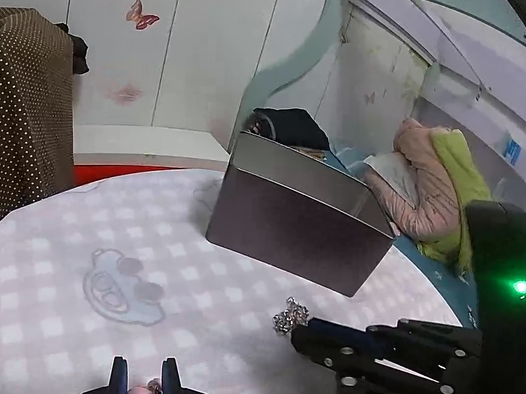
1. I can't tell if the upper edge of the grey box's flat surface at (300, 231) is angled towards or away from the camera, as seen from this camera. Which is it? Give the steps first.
Normal (right, down, forward): (-0.03, 0.45, -0.89)
Result: towards
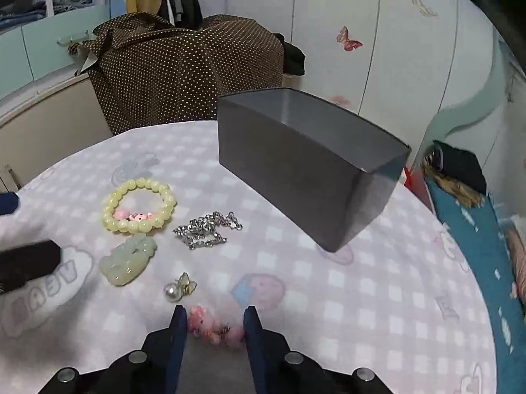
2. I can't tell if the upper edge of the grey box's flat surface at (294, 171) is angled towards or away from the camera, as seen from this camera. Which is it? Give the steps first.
Normal (right, down, forward): (-0.75, 0.35, -0.56)
Result: towards
